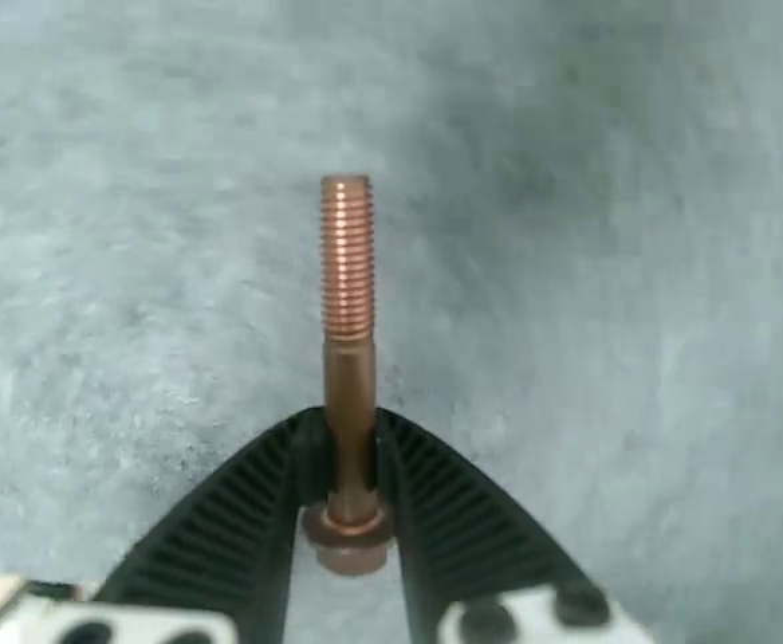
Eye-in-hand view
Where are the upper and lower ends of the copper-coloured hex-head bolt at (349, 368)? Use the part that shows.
(347, 175) and (352, 573)

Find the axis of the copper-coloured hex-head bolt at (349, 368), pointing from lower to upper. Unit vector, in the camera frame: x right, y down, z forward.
(0.01, -0.94, -0.35)

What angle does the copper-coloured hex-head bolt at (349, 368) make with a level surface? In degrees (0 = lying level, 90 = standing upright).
3 degrees.

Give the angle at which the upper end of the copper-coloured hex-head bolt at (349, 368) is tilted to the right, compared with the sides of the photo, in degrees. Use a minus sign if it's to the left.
-1

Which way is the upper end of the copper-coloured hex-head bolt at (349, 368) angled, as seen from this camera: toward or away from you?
Toward.

